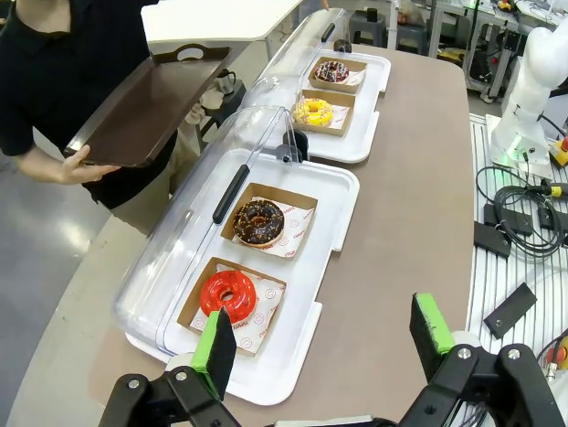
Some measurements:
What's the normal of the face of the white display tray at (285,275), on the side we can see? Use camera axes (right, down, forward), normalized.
(-0.07, -0.56, -0.83)
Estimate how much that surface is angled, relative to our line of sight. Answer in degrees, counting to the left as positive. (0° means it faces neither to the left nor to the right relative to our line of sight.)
4
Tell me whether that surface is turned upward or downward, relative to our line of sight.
upward
